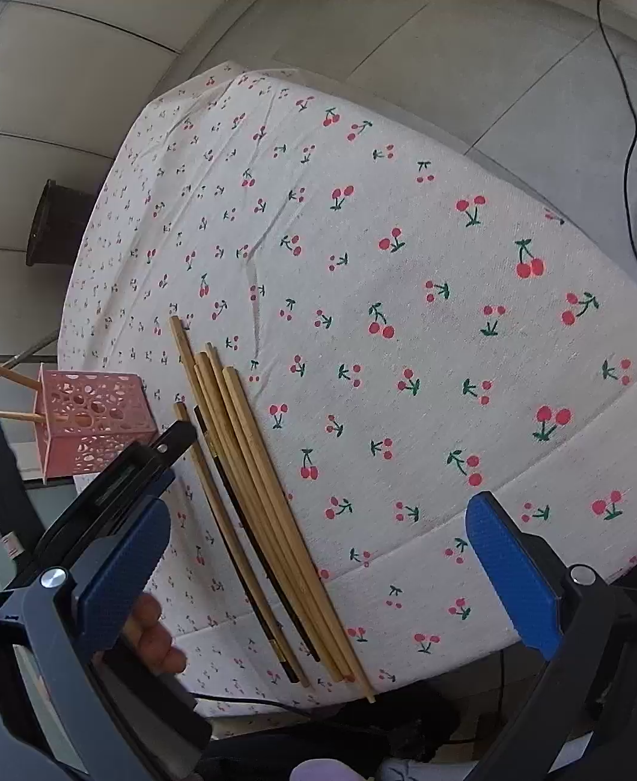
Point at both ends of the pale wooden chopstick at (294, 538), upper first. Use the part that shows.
(227, 366) and (372, 700)
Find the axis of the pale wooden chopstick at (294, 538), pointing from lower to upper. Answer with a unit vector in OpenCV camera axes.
(-0.39, -0.88, 0.27)
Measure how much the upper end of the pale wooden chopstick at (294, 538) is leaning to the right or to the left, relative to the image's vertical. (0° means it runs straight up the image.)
23° left
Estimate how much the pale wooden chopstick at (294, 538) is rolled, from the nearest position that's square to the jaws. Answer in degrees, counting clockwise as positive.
-26
